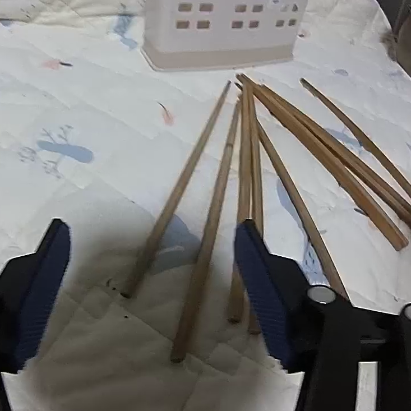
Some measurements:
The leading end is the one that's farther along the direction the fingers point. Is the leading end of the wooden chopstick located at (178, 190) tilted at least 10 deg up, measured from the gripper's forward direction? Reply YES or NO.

YES

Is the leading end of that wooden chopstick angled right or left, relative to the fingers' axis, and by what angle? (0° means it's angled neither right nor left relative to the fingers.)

26 deg right

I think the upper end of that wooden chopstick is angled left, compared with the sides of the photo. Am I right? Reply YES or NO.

NO

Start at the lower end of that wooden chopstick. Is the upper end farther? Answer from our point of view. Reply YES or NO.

YES

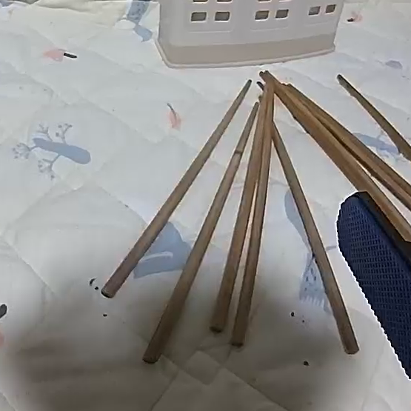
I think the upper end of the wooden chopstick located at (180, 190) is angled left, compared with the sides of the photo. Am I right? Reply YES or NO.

NO

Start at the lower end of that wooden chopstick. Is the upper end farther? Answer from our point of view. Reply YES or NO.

YES

